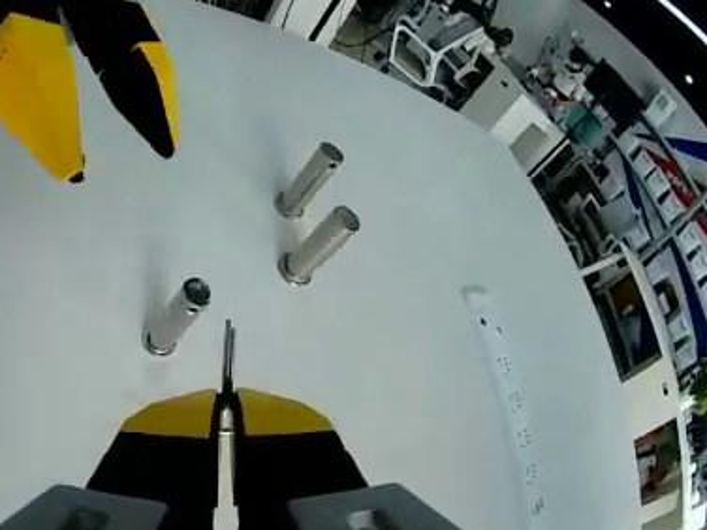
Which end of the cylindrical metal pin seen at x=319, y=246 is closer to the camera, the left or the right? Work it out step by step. Ends: right x=353, y=212; left x=284, y=278
Axis, left to right (right, down, forward): [0.63, -0.51, -0.59]
Result: The right end.
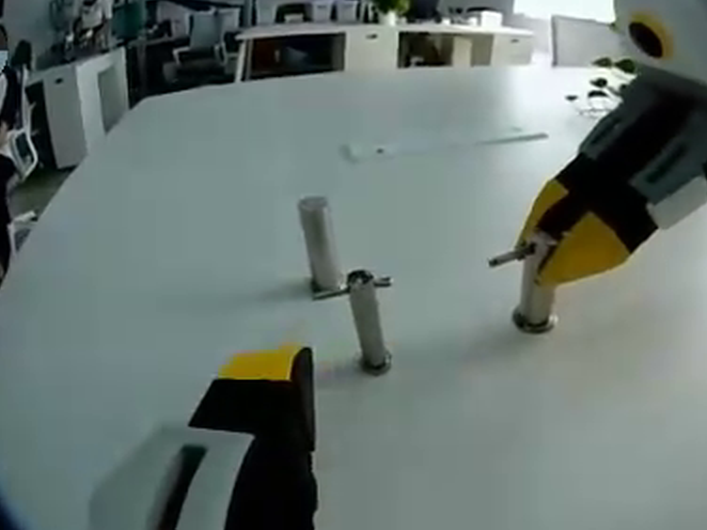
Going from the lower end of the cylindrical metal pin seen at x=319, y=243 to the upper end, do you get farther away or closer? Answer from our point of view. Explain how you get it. Ends: upper x=312, y=196; lower x=328, y=290
Axis, lower to upper (right, down, forward): [-0.11, -0.81, -0.58]
Result: Closer.
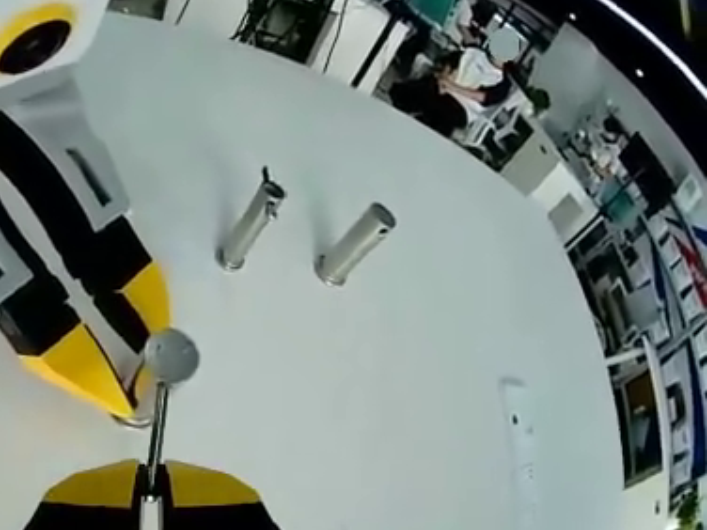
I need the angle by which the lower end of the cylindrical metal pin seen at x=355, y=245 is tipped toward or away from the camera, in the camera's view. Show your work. Ends: lower x=321, y=279; upper x=388, y=210
Axis, upper to lower (right, down, forward): [-0.61, 0.55, 0.58]
Result: 34° away from the camera.
